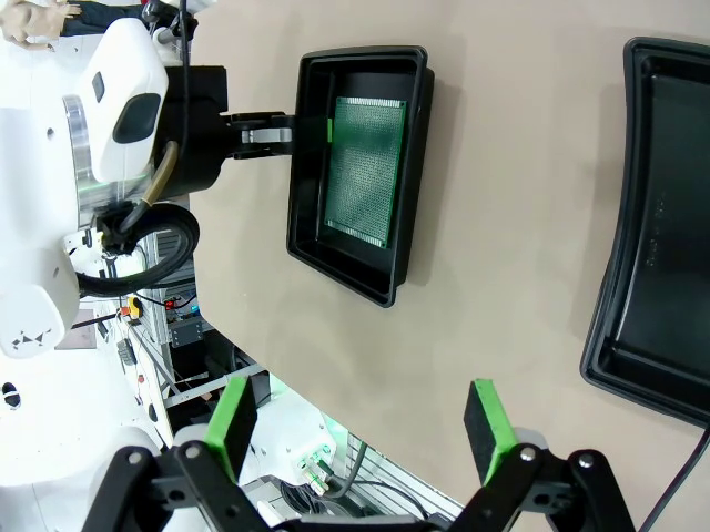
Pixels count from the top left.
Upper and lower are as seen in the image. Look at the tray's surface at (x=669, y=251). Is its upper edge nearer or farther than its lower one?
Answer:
nearer
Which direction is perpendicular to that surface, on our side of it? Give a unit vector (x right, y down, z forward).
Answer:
x=-0.72, y=0.18, z=-0.67
